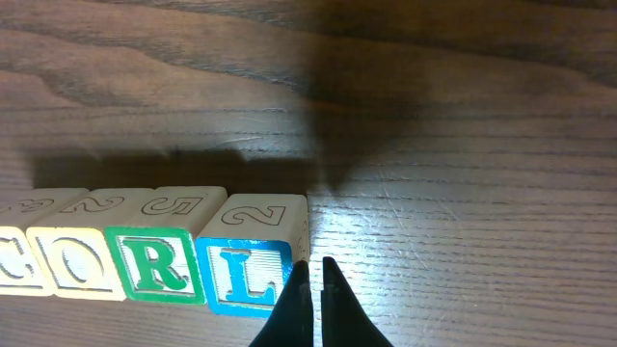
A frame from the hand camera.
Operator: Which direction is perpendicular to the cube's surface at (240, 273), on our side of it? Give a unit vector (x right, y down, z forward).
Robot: [-0.14, 0.32, -0.94]
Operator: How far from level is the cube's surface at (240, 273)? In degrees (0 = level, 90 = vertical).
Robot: 3 deg
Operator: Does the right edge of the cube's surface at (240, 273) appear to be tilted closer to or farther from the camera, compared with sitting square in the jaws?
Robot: closer to the camera
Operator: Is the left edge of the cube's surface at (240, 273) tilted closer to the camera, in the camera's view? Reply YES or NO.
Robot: NO
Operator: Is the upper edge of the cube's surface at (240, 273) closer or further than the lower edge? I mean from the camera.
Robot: closer
